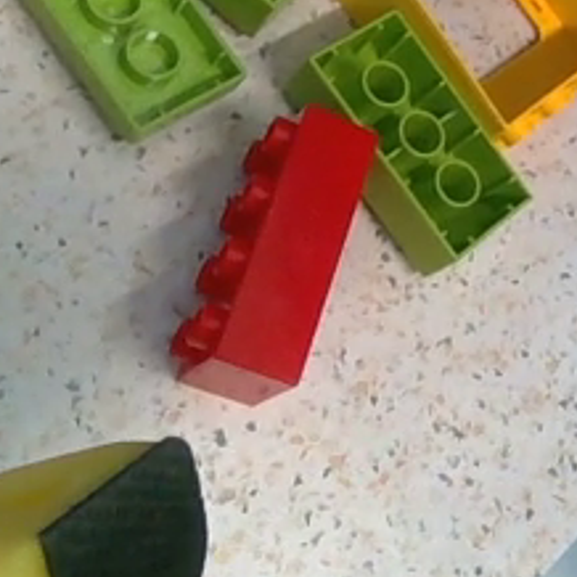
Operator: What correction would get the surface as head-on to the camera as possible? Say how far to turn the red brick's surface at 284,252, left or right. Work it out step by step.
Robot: Normal (right, down, forward): [0.35, -0.19, -0.92]
Result: turn it left by 21°
